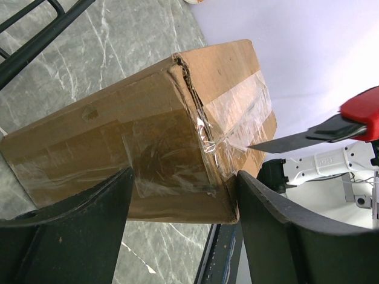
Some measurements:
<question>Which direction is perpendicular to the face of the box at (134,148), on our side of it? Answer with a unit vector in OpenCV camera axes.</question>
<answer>(-0.45, 0.39, -0.80)</answer>
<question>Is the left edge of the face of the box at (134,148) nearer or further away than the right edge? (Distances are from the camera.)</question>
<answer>Further away.</answer>
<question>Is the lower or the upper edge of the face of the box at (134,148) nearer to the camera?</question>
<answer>Upper.</answer>
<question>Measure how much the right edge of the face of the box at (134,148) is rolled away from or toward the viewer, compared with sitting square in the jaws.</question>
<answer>25 deg toward.</answer>
